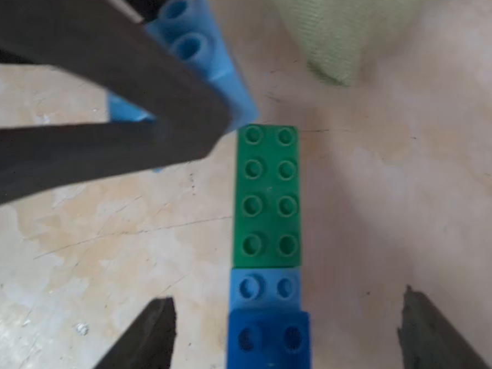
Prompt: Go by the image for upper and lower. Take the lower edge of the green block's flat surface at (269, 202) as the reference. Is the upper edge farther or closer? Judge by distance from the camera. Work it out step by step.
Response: Normal (right, down, forward): [0.00, -0.21, -0.98]
Result: farther

